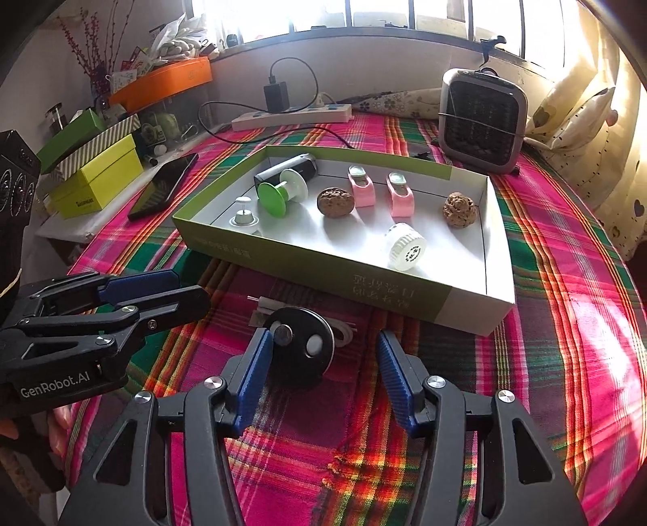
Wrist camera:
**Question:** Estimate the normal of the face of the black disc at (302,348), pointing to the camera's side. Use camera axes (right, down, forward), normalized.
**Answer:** x=-0.25, y=-0.28, z=-0.93

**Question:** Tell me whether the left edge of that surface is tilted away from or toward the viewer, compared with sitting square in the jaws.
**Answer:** away from the viewer

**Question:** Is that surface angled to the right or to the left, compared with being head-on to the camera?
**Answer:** to the left

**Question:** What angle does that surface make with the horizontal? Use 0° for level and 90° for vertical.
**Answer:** 28 deg

